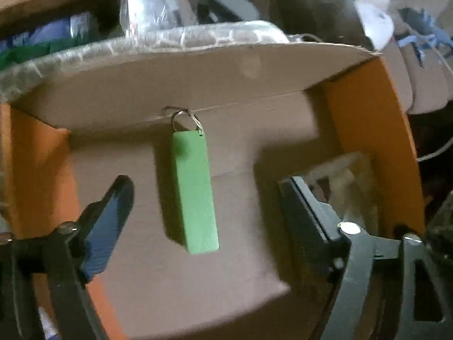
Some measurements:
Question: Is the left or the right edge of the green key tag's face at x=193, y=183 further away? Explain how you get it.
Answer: Normal (right, down, forward): x=0.32, y=-0.04, z=-0.95
Result: right

